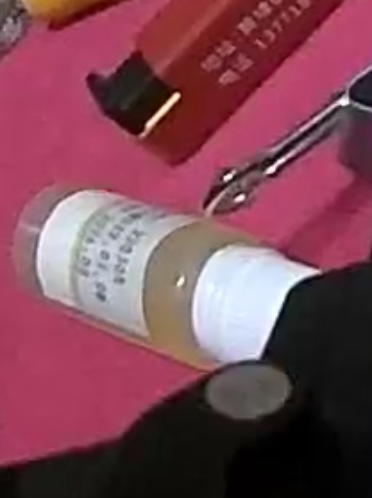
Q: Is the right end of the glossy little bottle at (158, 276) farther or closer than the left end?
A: closer
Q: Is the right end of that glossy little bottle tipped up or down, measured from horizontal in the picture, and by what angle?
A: down by 19 deg
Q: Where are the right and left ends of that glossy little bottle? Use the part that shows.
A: (302, 323) and (16, 223)
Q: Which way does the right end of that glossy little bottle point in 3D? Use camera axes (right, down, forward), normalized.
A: x=0.73, y=0.21, z=-0.65
